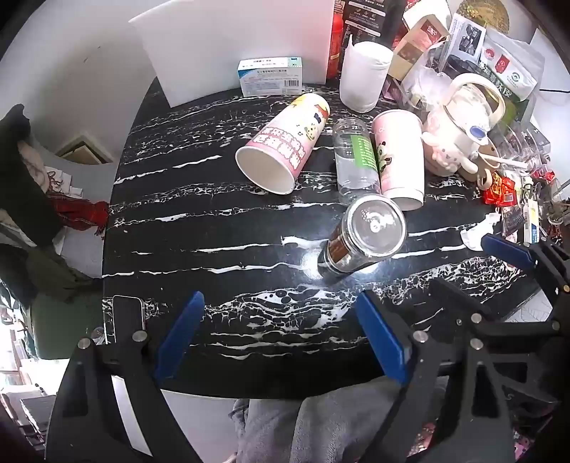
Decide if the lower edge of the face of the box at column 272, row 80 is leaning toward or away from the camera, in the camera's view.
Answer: Away.
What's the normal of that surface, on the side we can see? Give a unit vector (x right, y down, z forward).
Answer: (-0.01, 0.96, -0.29)
